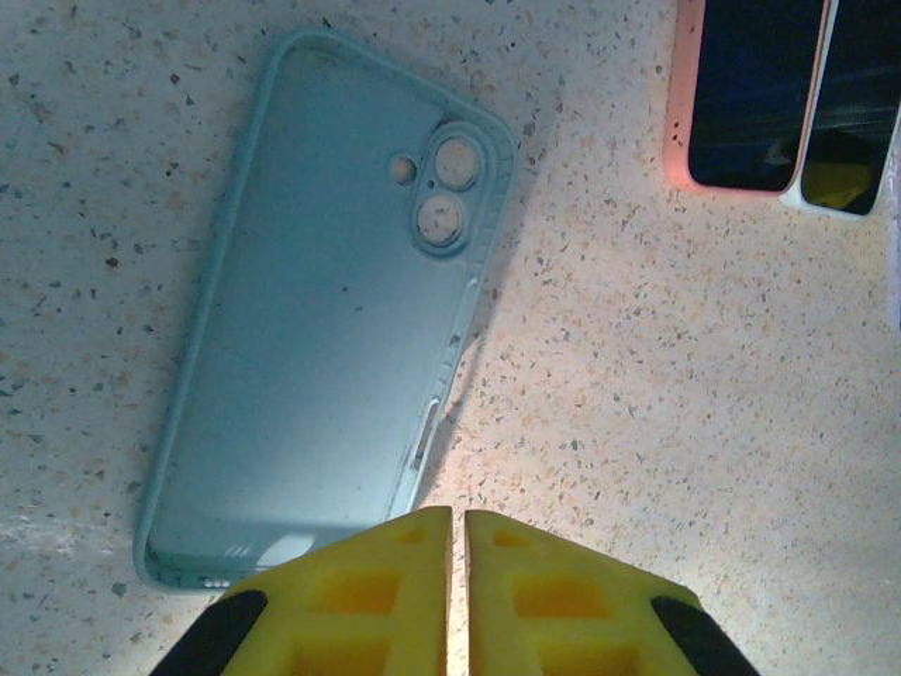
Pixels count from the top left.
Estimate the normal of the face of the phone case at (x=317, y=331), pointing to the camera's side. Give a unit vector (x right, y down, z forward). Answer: [0.48, 0.20, -0.85]
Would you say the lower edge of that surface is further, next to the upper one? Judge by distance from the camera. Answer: yes
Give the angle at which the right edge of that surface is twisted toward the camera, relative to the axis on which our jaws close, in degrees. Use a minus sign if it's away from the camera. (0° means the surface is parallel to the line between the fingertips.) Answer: -30
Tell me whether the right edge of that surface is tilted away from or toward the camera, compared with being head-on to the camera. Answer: away
